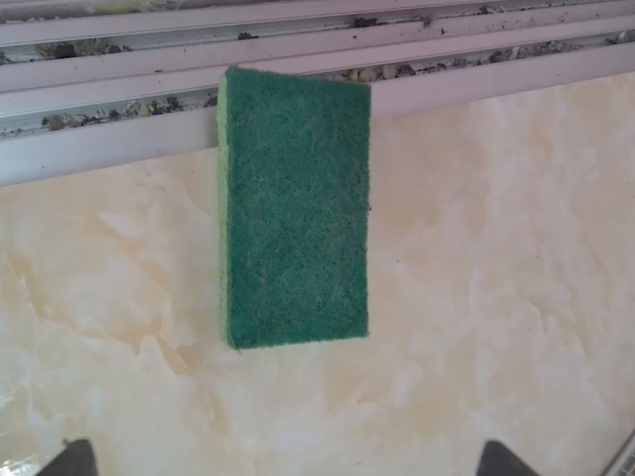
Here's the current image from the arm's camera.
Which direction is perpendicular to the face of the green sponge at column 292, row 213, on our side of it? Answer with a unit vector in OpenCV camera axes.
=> (0.41, 0.07, -0.91)
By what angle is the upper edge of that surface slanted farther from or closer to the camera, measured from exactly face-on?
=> 1° closer
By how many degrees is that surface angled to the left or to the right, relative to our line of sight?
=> 20° right
